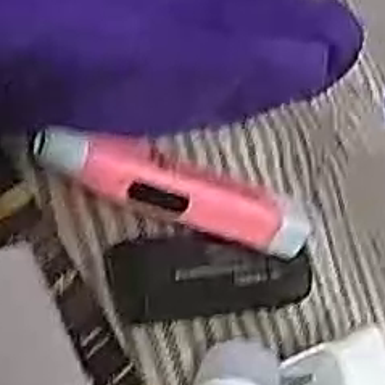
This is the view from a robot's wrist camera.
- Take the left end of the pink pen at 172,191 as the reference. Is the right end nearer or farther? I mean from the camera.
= farther
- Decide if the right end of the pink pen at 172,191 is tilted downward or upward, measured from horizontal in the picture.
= downward
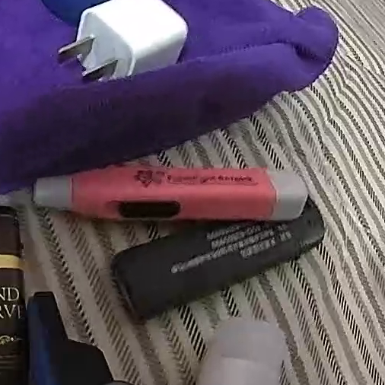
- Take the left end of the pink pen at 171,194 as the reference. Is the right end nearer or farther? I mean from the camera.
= farther
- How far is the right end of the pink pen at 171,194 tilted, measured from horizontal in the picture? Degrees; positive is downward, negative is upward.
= 0
